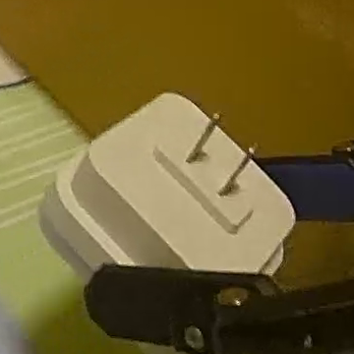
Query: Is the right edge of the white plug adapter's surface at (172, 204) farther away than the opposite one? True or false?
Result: true
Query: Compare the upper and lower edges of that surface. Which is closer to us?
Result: lower
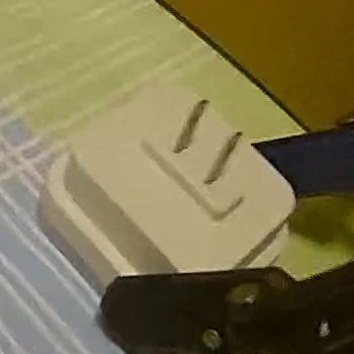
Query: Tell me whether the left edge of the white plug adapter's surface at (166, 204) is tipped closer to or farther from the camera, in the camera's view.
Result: closer
